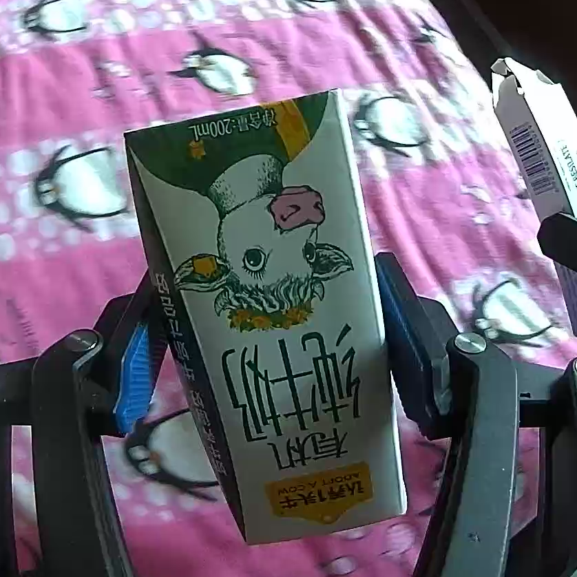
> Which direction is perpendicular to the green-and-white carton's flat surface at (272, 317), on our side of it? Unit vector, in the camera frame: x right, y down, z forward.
x=0.07, y=0.24, z=-0.97
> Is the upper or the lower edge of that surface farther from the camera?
Lower.
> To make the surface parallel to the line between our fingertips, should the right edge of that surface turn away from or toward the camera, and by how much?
Turn it 2° toward the camera.
